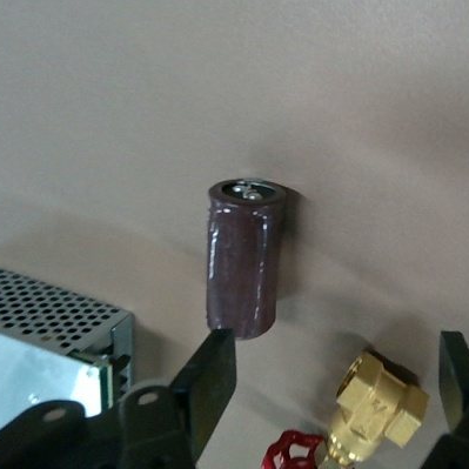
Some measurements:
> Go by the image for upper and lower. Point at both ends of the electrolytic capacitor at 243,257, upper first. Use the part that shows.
245,178 and 241,339
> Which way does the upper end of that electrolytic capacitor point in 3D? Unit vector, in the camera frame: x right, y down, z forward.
x=0.01, y=-0.91, z=-0.42
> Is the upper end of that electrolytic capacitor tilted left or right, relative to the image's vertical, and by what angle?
1 deg right
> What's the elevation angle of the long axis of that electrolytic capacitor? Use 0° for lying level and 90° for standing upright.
0 deg
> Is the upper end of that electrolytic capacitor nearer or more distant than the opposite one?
nearer
